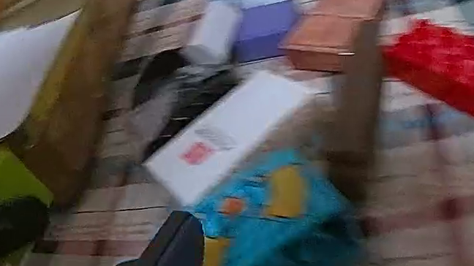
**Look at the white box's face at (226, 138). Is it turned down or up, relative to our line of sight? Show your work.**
Normal (right, down, forward): x=-0.37, y=-0.68, z=-0.64
Result: up

